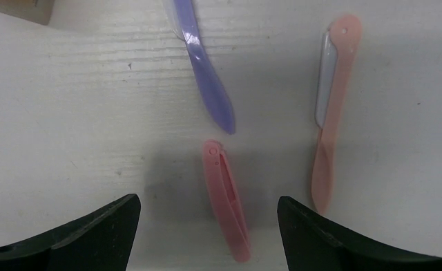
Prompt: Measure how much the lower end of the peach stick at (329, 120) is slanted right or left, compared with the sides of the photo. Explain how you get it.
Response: Ends: lower (316, 213); upper (343, 14)
Result: 8 degrees left

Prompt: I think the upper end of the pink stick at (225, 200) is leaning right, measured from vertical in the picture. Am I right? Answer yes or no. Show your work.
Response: Ends: upper (208, 140); lower (242, 262)
Result: no

